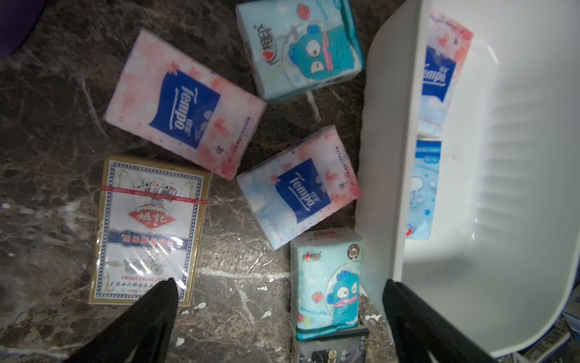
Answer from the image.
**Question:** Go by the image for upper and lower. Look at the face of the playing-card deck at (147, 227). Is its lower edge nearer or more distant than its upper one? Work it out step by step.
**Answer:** Normal (right, down, forward): [0.24, 0.16, -0.96]
Result: More distant.

